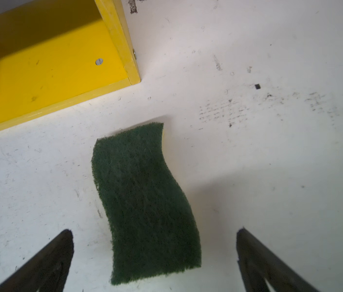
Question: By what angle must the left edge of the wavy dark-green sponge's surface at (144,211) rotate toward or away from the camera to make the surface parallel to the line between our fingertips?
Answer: turn it toward the camera by 11 deg

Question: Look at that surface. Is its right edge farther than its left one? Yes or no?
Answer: no

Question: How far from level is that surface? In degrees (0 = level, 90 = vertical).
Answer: 1 deg

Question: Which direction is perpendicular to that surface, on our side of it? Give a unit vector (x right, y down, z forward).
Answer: [-0.10, -0.29, -0.95]

